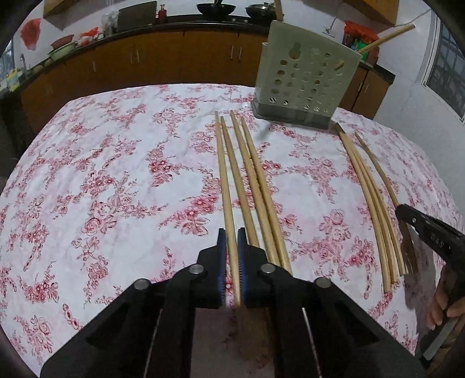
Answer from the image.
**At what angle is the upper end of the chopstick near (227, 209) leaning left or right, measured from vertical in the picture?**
Left by 7°.

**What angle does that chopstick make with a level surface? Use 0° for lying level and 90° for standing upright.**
1°.

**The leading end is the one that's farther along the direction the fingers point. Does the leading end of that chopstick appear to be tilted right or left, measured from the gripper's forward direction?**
Left.

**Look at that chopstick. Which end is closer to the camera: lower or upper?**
Lower.

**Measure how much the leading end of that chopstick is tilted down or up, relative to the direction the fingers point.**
Up by 37°.

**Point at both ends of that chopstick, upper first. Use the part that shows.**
(216, 111) and (240, 307)

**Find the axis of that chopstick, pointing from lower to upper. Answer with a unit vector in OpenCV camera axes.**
[-0.12, -0.79, 0.60]

